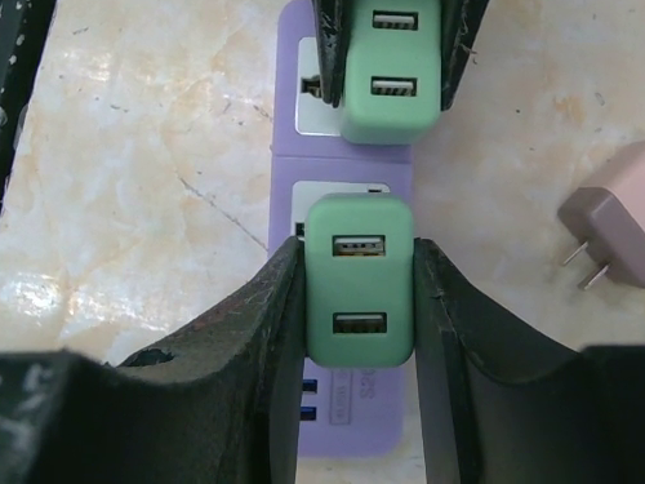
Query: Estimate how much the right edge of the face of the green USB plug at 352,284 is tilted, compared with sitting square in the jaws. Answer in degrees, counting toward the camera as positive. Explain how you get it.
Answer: Normal (right, down, forward): (-0.08, 0.11, -0.99)
Line between the fingertips: (1.00, 0.01, -0.09)
Result: -1
